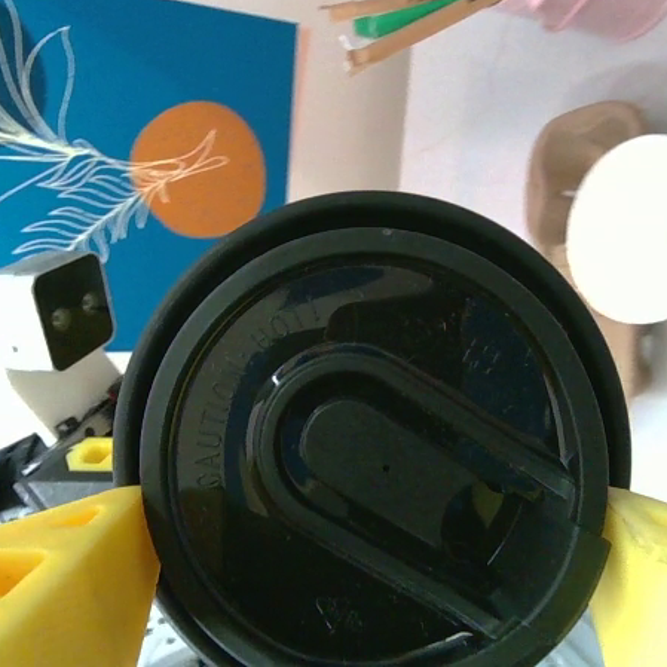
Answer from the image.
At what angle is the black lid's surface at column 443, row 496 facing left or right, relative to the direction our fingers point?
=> left by 6°
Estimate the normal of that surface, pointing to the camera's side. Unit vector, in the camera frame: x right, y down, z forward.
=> [-0.15, -0.12, -0.98]
